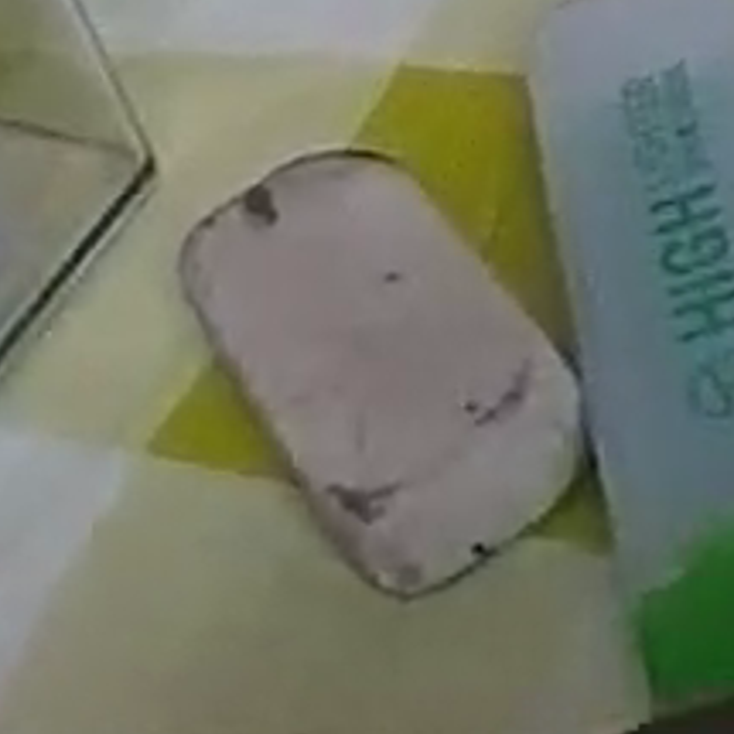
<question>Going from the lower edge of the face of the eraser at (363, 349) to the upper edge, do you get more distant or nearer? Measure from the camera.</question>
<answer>More distant.</answer>
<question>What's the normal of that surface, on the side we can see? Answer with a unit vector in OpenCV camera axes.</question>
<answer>(-0.42, -0.66, -0.62)</answer>
